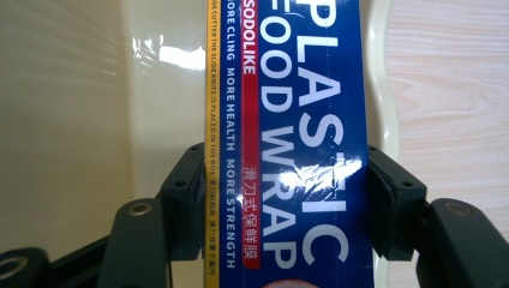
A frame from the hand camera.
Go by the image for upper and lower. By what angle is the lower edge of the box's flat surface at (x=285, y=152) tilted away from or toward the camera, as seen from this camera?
4 degrees toward.
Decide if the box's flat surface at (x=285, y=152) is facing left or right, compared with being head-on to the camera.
Right.
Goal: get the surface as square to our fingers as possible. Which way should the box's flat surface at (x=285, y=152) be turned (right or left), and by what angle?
Turn it 4 degrees left.
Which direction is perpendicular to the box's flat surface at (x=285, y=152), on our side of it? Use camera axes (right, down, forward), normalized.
x=0.07, y=-0.10, z=-0.99
